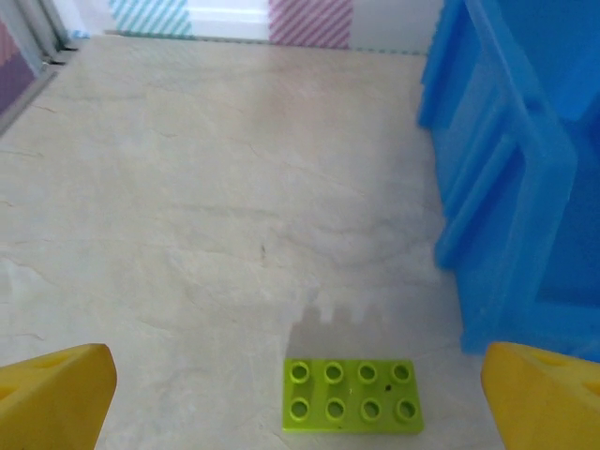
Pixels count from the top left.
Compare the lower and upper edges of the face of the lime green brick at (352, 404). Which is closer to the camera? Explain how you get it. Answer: Normal (right, down, forward): [0.05, -0.62, -0.78]
Result: The lower edge.
